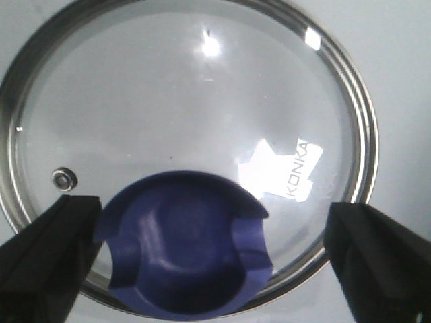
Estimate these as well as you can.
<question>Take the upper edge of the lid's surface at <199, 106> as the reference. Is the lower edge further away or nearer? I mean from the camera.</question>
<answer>further away</answer>
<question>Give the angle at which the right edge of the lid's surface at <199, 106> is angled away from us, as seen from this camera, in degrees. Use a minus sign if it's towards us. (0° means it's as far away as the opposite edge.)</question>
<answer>1</answer>
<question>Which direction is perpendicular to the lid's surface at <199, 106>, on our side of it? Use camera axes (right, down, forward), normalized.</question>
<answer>[0.06, 0.41, -0.91]</answer>
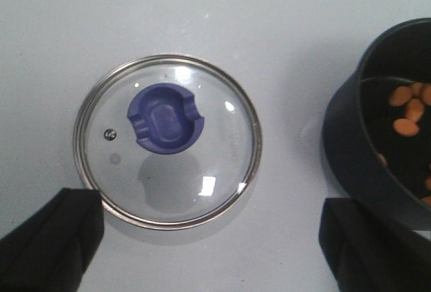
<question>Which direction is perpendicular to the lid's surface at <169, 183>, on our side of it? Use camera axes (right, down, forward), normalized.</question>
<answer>[0.08, -0.30, -0.95]</answer>
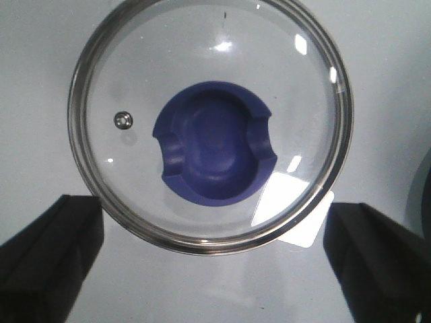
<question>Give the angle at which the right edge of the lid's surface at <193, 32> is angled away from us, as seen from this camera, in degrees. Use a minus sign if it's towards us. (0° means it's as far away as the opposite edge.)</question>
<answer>0</answer>
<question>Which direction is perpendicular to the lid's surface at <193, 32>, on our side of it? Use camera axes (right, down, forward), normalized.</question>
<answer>[0.05, 0.25, -0.97]</answer>
